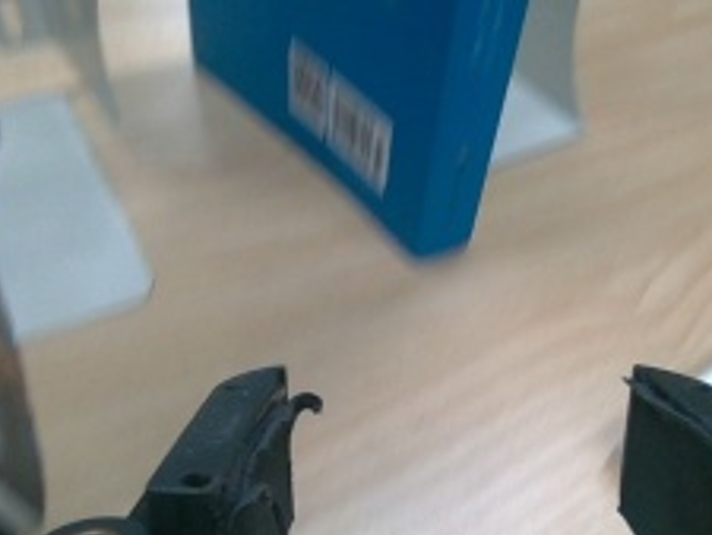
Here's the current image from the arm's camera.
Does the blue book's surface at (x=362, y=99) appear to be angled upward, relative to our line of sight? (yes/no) no
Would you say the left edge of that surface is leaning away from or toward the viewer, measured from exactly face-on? away
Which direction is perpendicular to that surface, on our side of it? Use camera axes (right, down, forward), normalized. (-0.79, 0.40, -0.46)
